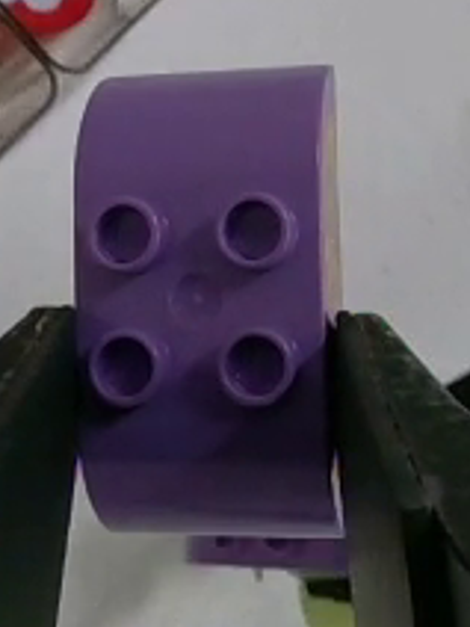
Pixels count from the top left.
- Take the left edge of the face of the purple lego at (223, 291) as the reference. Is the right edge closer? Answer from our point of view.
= Yes.
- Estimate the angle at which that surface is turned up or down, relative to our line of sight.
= Up by 1 degree.
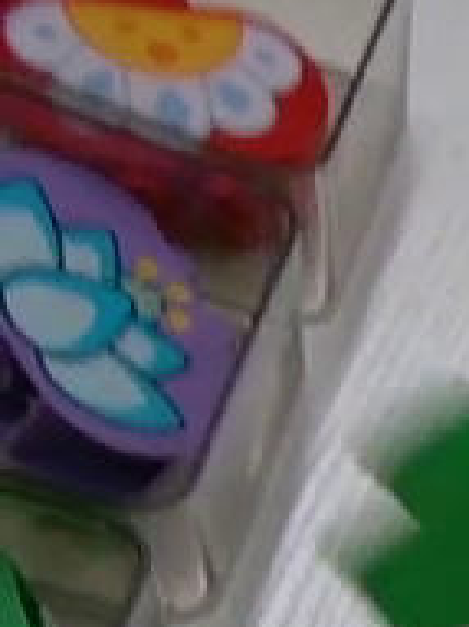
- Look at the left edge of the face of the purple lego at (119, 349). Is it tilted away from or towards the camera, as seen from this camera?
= Towards the camera.
